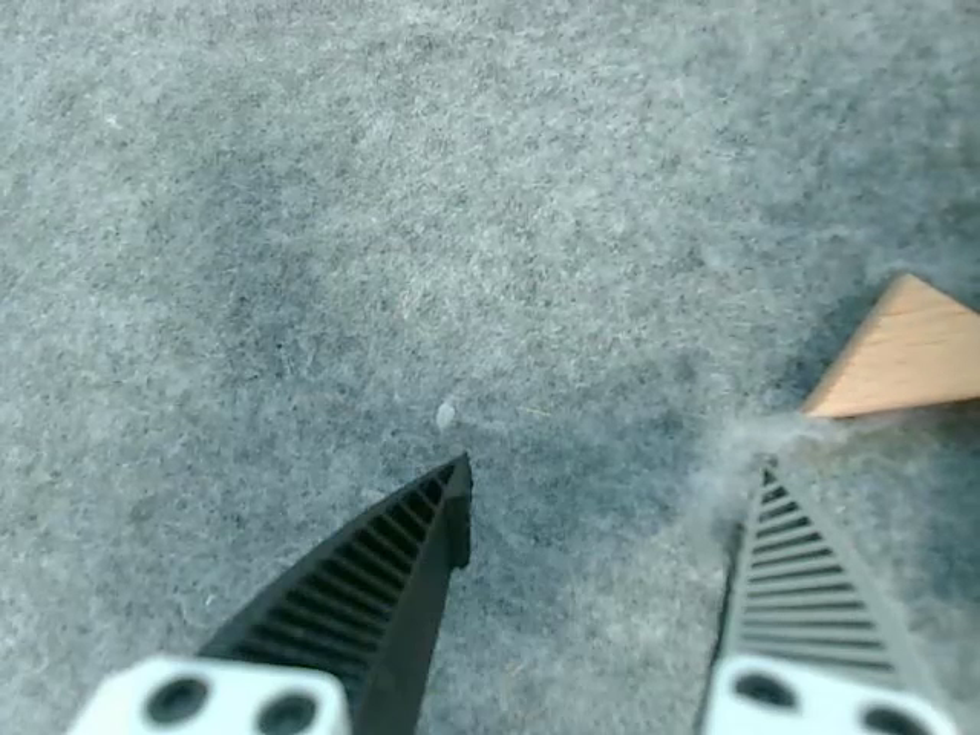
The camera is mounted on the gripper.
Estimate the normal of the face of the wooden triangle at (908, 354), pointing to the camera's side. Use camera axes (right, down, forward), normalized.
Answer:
x=-0.23, y=-0.13, z=-0.96
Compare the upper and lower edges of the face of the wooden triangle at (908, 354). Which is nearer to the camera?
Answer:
Lower
